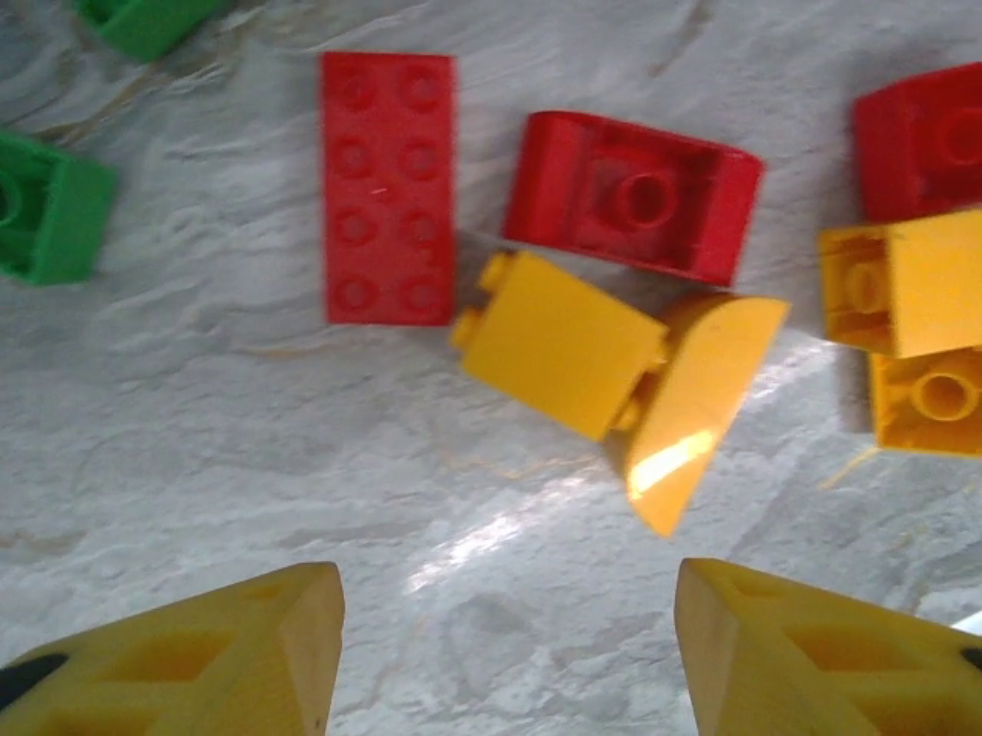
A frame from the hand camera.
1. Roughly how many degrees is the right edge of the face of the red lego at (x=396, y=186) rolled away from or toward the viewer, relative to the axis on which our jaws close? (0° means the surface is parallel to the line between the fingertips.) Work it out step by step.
Normal (right, down, forward): x=0.03, y=0.19, z=-0.98
Line between the fingertips: x=1.00, y=0.00, z=-0.03
Result: 3 deg away.
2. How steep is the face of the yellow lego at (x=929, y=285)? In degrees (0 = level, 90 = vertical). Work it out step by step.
Normal (right, down, forward): x=-0.01, y=0.19, z=-0.98
Up: x=0.01, y=0.19, z=-0.98
Result: 1 deg.
